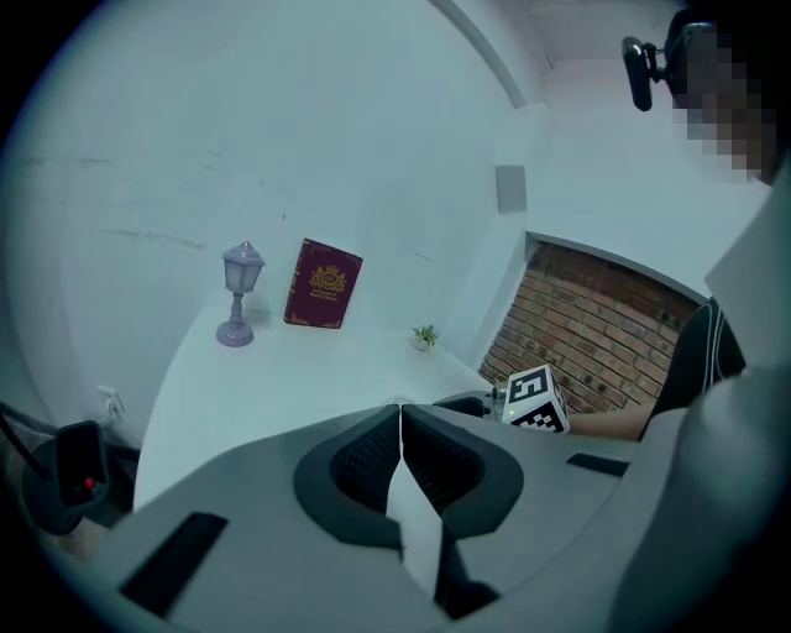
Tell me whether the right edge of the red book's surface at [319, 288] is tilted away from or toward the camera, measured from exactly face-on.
Away from the camera
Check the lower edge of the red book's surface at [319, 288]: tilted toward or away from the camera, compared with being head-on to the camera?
Away from the camera
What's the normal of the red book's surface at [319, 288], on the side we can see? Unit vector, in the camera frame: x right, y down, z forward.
(0.55, 0.40, -0.74)
